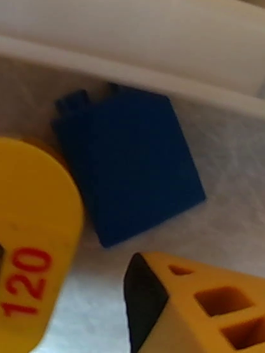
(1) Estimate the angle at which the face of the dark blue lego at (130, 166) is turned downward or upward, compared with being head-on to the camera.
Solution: 7 deg down.
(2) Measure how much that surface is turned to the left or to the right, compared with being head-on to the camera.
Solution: 10 deg right.
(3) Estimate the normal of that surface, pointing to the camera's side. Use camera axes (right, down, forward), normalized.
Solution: x=0.18, y=0.15, z=-0.97
